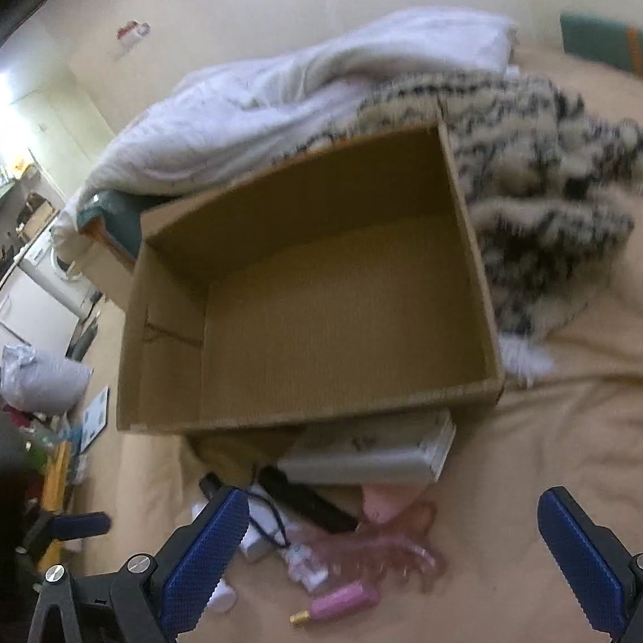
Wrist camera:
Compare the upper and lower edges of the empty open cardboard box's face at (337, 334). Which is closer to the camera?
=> the lower edge
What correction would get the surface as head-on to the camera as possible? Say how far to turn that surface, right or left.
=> turn it 26° right
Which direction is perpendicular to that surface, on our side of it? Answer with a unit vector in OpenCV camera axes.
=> (-0.45, -0.35, -0.82)
